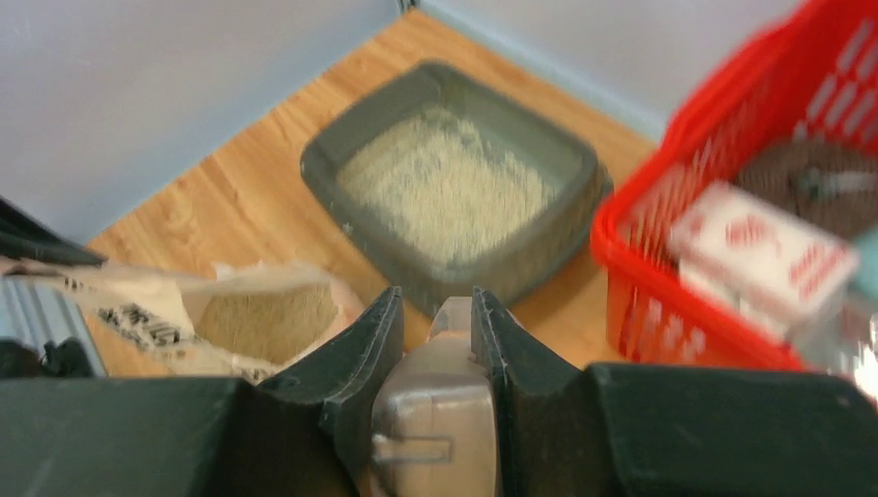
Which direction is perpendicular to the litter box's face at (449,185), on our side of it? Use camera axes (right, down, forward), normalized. [-0.18, -0.47, -0.86]
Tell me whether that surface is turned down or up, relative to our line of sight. Up
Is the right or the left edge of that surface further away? Left
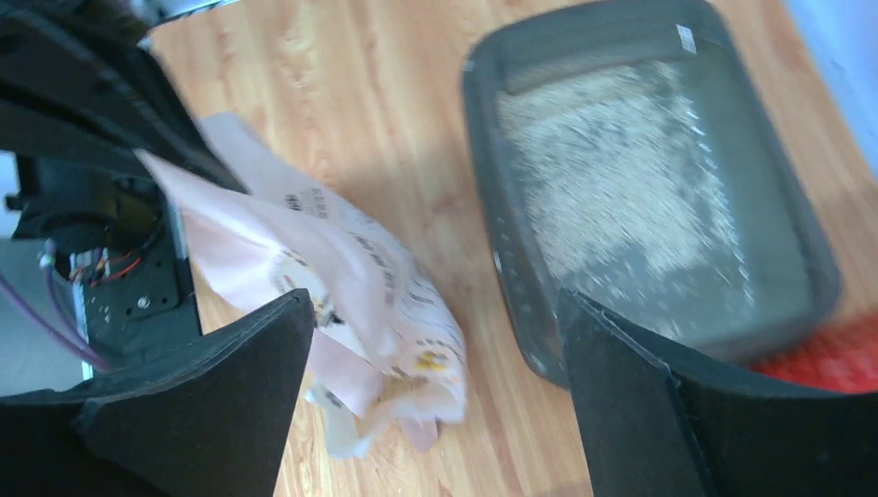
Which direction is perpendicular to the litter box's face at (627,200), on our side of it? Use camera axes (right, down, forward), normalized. [-0.08, -0.18, -0.98]
